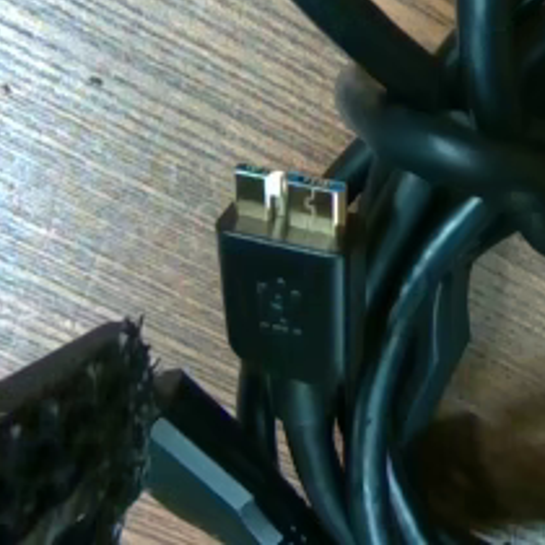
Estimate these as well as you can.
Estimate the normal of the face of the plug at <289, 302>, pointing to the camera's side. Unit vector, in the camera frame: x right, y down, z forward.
(-0.31, 0.64, -0.70)
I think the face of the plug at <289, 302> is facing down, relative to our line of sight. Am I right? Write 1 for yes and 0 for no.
1
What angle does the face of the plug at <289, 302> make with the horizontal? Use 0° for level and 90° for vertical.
17°
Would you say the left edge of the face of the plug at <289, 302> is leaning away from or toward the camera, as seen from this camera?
Away from the camera
